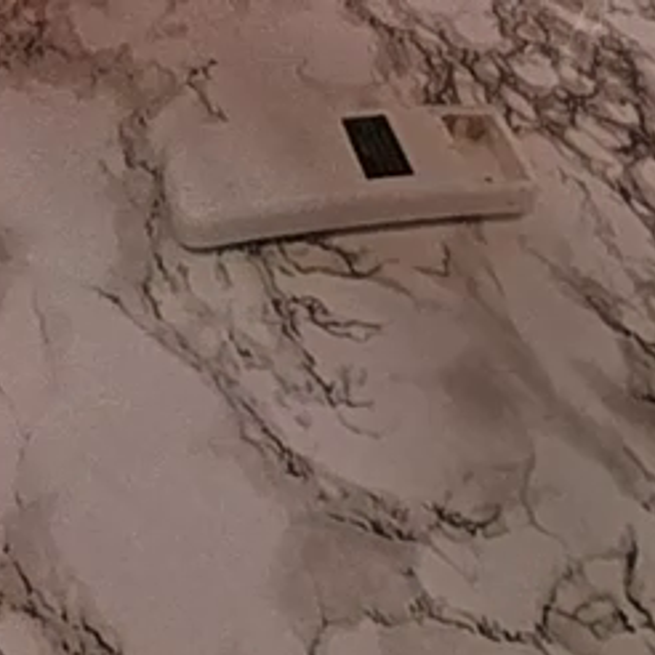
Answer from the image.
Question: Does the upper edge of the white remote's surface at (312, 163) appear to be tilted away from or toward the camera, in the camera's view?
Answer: away

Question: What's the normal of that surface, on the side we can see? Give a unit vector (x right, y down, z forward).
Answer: x=0.07, y=-0.66, z=-0.74

